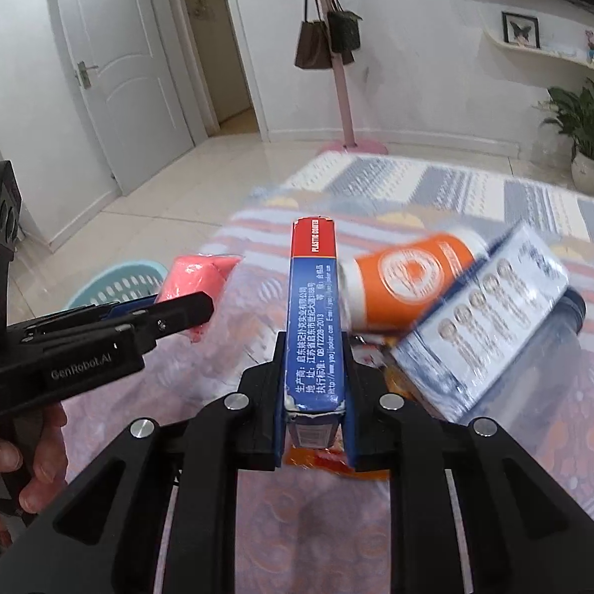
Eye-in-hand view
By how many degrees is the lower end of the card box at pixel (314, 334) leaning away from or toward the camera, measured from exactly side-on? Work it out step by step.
Ends: lower (314, 450); upper (314, 216)
Axis, upper to lower (right, down, forward): x=-0.04, y=0.78, z=-0.63
Result: Toward the camera by 38°
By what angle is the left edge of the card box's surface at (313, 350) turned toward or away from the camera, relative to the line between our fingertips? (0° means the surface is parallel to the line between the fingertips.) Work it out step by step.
Normal (right, down, forward): x=-0.09, y=-0.66, z=-0.74
Line between the fingertips: x=1.00, y=0.01, z=-0.05
Result: Away from the camera by 3°
